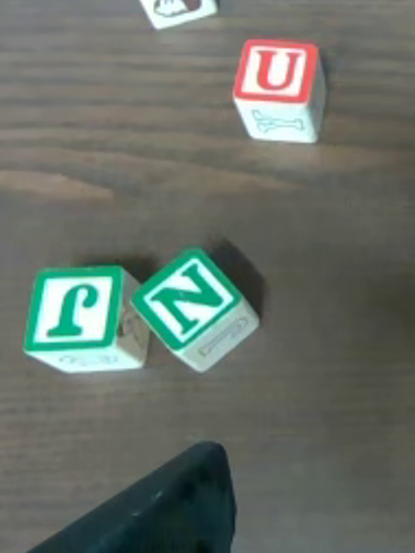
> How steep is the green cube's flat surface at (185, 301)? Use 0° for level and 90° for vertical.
1°
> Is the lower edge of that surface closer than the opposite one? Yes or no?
yes
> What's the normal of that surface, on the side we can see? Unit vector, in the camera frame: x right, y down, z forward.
[-0.26, -0.35, -0.90]
